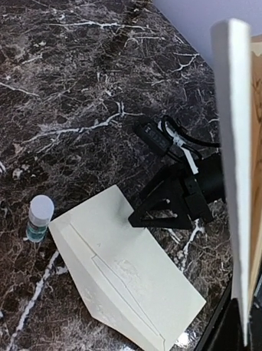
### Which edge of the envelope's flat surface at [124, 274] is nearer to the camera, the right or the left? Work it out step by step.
Normal (right, down, forward): (0.41, -0.45, -0.80)
Result: The left edge.

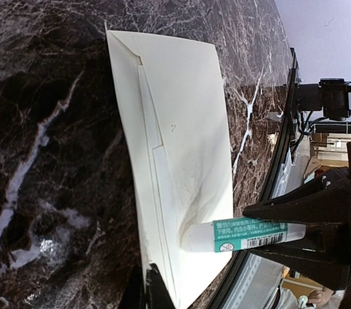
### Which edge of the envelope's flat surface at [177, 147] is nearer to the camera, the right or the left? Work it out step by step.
Normal (right, down, forward): (0.77, 0.05, -0.64)
Result: The left edge.

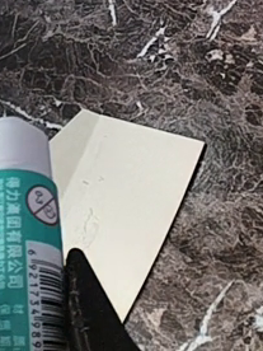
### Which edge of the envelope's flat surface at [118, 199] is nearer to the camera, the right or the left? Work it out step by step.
Normal (right, down, forward): (-0.41, -0.30, -0.86)
Result: The right edge.

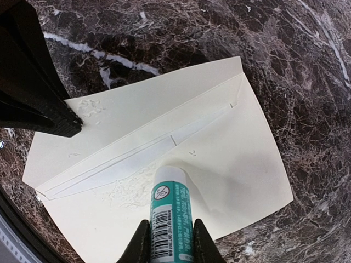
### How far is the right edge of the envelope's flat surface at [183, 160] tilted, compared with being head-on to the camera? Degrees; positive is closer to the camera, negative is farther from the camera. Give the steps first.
Normal (right, down, forward): (-0.08, 0.14, -0.99)
Result: 3

